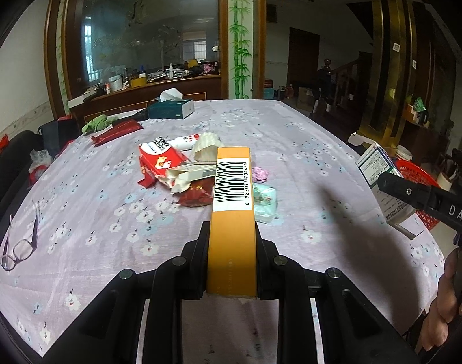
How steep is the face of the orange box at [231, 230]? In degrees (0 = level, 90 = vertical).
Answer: 14°
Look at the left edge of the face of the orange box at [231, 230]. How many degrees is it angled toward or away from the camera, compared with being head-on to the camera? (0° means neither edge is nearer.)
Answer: 7° away
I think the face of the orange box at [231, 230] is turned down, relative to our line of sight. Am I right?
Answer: no
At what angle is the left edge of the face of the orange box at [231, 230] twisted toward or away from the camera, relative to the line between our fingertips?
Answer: 8° away
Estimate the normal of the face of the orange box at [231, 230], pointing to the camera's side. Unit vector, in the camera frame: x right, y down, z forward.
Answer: [-0.11, -0.61, -0.78]
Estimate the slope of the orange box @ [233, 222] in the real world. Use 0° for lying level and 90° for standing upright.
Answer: 13°
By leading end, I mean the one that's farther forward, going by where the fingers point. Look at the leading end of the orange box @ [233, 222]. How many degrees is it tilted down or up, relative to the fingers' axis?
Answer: 37° up
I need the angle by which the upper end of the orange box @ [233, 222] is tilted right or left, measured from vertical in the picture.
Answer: 1° right
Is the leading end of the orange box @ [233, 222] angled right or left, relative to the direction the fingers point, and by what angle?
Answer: 2° right
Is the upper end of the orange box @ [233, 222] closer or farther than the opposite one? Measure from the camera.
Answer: farther
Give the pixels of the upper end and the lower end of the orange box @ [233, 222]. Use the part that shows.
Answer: [234, 147] and [231, 297]
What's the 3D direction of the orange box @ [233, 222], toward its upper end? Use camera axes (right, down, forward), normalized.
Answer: [0.02, -0.79, 0.61]
